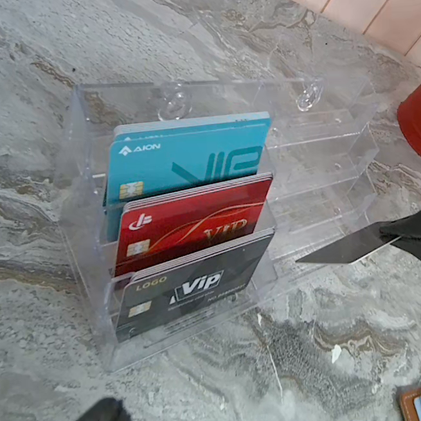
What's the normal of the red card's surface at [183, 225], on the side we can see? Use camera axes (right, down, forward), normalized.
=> x=0.48, y=0.60, z=-0.64
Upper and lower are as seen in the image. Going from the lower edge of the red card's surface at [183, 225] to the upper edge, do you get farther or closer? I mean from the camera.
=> Closer
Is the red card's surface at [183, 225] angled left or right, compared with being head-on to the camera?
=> Right
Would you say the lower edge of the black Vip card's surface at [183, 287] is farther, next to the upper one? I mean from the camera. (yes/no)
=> Yes
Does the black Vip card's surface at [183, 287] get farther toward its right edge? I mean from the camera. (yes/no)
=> Yes
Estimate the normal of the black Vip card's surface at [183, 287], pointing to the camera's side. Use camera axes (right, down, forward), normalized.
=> x=0.46, y=0.70, z=-0.54
